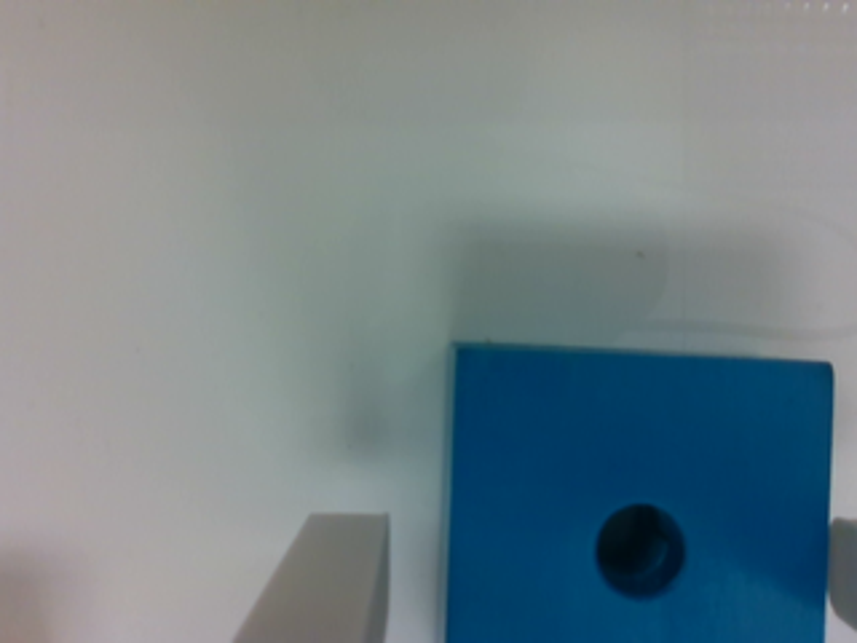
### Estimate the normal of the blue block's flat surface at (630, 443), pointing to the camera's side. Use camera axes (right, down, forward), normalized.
[0.03, -0.01, -1.00]

